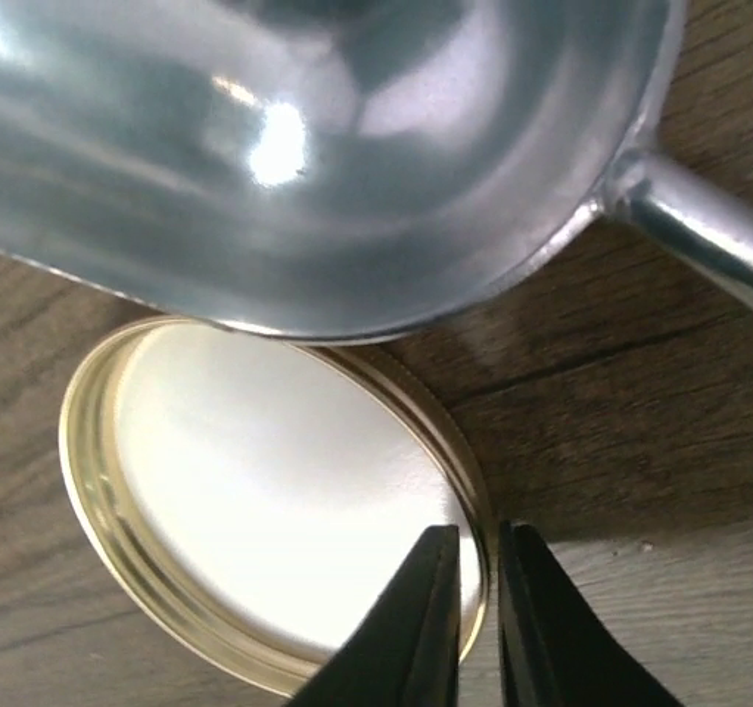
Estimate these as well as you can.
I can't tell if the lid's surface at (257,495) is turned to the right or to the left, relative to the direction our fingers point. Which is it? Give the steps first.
Normal (right, down, forward): [-0.40, 0.38, -0.84]
Fingers: [0.16, -0.42, 0.89]
Result: To the left

